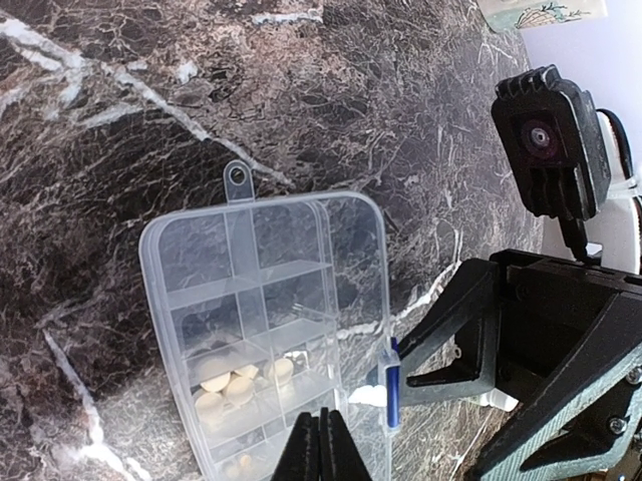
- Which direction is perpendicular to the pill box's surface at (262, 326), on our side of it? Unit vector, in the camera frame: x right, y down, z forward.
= (0.68, 0.02, -0.74)
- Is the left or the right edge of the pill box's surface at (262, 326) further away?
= Right
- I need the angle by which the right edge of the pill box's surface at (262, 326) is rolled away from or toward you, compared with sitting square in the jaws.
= Away by 42°
